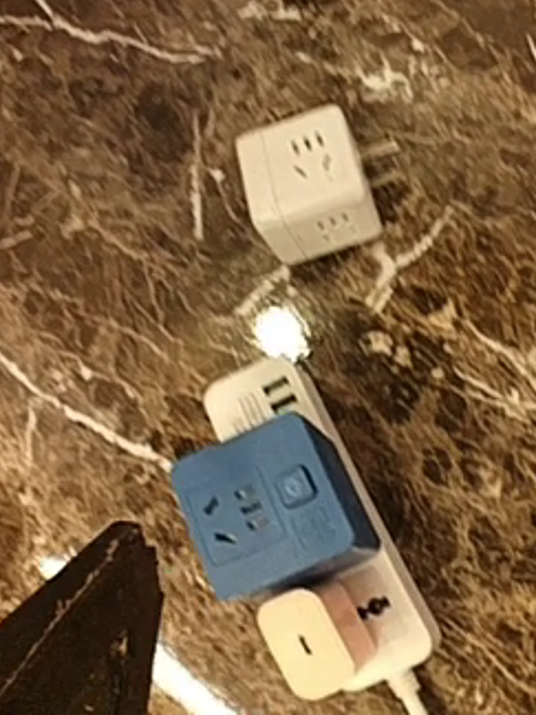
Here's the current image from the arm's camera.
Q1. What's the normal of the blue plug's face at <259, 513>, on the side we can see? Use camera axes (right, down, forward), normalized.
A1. (-0.31, -0.32, -0.90)

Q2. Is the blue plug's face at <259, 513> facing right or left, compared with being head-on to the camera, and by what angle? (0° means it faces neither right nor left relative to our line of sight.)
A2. left by 19 degrees

